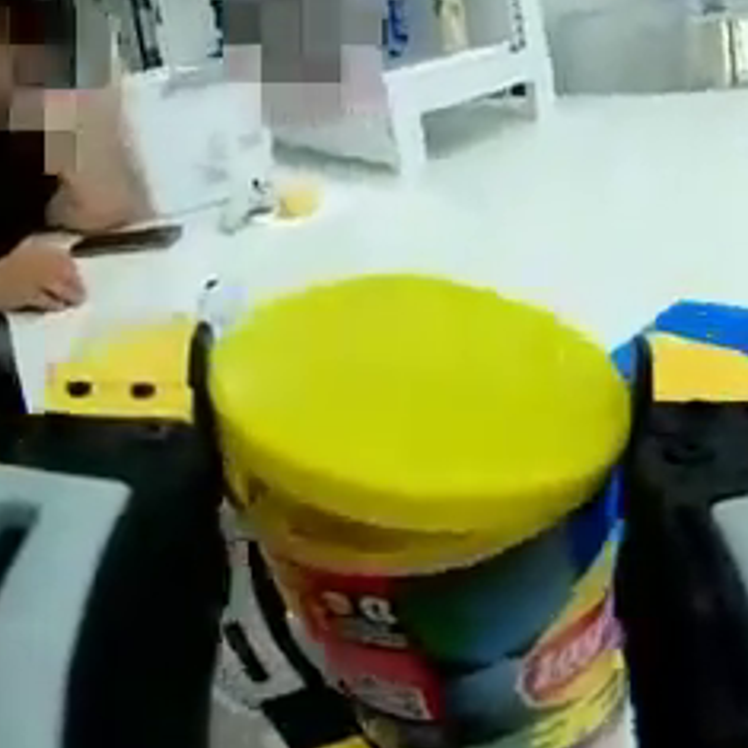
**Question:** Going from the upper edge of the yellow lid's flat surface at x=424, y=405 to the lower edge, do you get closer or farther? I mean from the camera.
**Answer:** closer

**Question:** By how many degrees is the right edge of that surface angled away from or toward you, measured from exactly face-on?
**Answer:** 6 degrees away from me

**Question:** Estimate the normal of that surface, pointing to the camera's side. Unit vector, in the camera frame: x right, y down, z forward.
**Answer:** [0.04, -0.71, -0.70]

